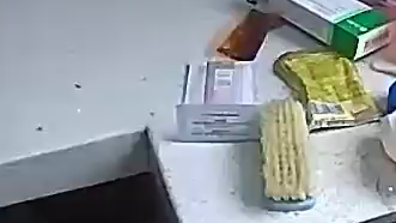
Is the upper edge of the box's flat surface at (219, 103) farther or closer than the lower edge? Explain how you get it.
Normal (right, down, forward): (-0.07, -0.76, -0.65)
Result: Farther.

